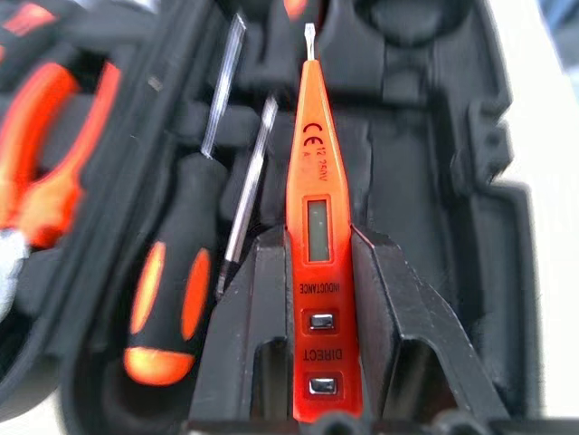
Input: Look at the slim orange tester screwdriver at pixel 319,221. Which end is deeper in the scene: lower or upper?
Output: upper
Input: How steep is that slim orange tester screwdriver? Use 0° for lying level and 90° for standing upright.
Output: 9°
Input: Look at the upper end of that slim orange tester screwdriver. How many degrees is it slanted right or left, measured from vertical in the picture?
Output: 3° left
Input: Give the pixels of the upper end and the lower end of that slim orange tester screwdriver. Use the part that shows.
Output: 308,24 and 329,421
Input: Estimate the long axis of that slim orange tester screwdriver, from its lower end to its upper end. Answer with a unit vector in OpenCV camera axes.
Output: (-0.02, -0.94, 0.34)
